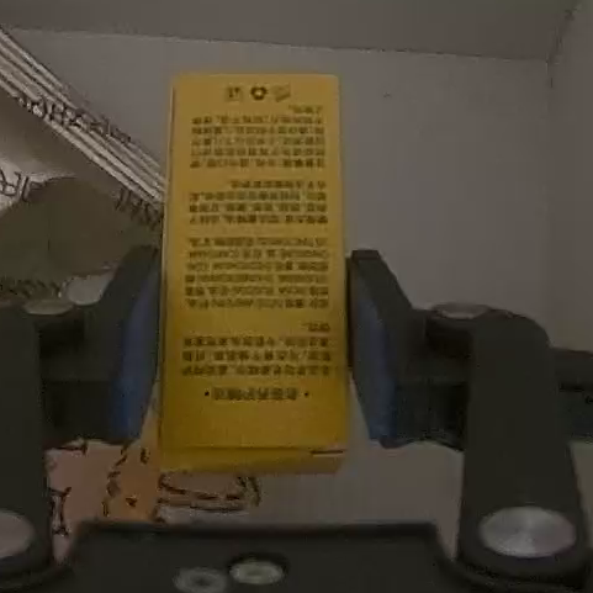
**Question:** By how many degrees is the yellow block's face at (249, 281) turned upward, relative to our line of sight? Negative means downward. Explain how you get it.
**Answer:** Normal (right, down, forward): [0.01, -0.28, -0.96]
Result: 17

